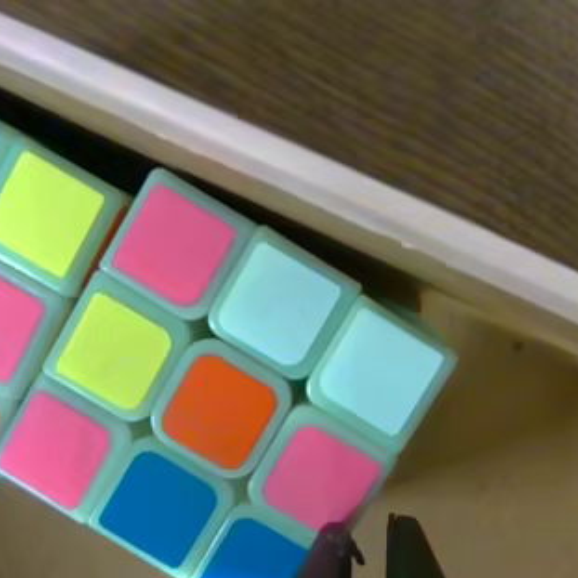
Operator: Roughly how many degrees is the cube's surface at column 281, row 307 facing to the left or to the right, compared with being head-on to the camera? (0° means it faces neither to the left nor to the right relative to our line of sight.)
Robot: 7 degrees to the left
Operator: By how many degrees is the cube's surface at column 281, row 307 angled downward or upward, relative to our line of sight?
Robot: 2 degrees downward
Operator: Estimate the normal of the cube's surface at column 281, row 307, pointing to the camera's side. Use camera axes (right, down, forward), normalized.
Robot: x=-0.10, y=0.00, z=-0.99
